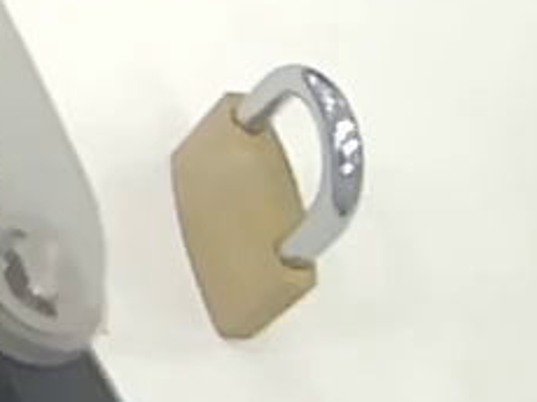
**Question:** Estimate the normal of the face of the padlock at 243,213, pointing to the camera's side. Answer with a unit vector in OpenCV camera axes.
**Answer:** x=-0.85, y=-0.03, z=-0.53

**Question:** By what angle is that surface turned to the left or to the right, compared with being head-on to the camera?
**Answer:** 59° left.

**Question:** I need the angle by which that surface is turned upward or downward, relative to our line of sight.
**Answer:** 4° up.

